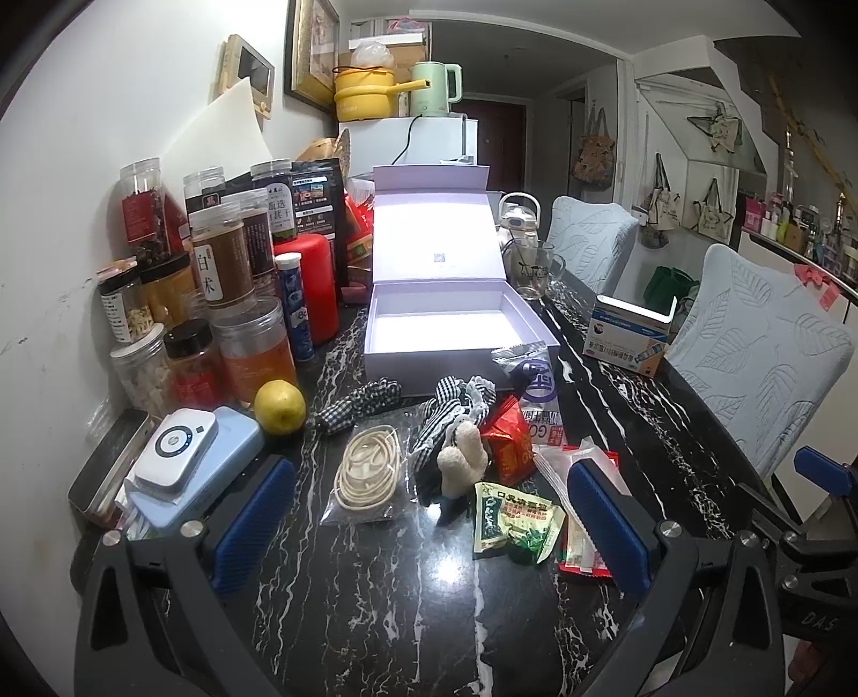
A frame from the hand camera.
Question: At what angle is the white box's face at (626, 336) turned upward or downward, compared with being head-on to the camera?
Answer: 20 deg down.

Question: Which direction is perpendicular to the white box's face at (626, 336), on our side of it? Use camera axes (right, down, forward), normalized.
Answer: (-0.56, 0.38, -0.73)

